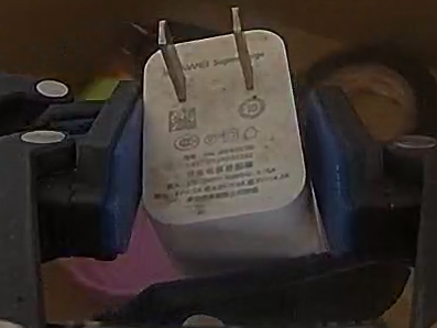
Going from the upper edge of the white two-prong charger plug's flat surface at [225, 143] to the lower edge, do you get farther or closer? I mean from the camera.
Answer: closer
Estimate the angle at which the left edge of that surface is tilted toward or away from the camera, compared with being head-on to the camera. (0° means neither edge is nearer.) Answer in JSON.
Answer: {"direction": "away", "degrees": 12}
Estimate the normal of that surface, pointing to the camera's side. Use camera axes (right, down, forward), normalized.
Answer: [-0.19, -0.43, -0.88]
